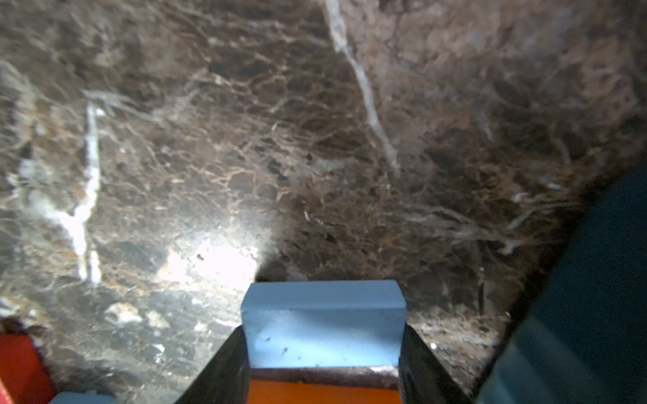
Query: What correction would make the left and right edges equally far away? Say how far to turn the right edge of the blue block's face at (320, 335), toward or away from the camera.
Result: Turn it away from the camera by 1 degree.
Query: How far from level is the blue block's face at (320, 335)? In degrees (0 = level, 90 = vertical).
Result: 1 degree.
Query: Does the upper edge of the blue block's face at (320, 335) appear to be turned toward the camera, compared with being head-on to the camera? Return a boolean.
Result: True
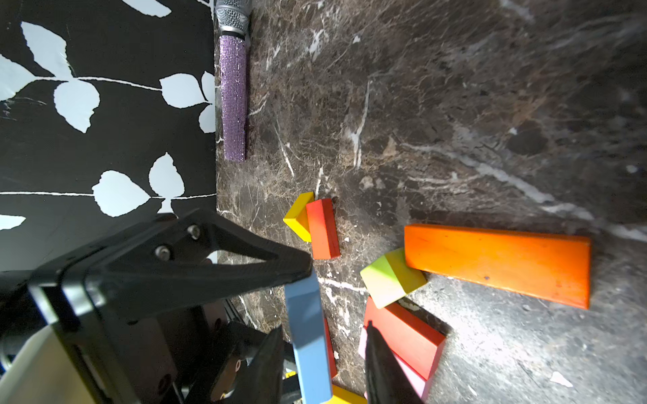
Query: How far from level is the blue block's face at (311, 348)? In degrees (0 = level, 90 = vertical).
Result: 59 degrees.
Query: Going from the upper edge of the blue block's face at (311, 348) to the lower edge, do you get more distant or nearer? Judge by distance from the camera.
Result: More distant.
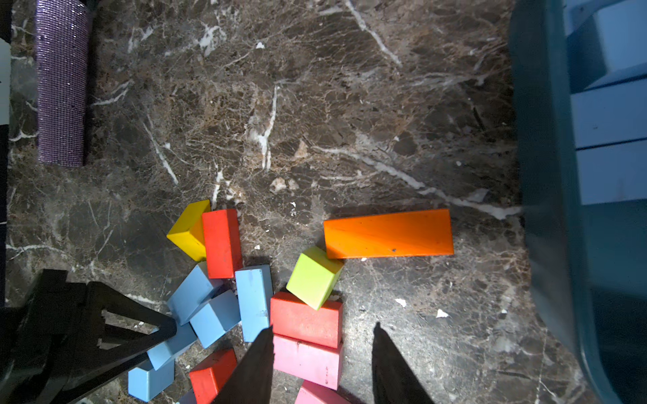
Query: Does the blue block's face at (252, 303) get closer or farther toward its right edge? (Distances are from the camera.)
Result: Closer.
